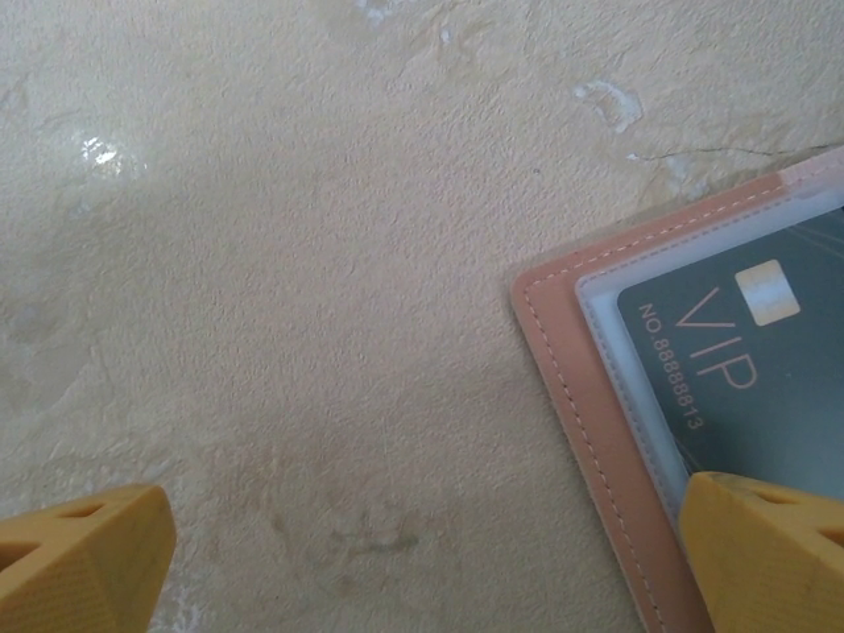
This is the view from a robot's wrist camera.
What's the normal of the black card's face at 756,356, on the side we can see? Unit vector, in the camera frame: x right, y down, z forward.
x=-0.17, y=-0.09, z=-0.98
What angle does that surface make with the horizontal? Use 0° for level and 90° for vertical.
4°.
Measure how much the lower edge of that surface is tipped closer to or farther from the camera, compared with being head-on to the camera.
2° closer.
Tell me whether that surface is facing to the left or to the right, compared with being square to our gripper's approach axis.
Left.
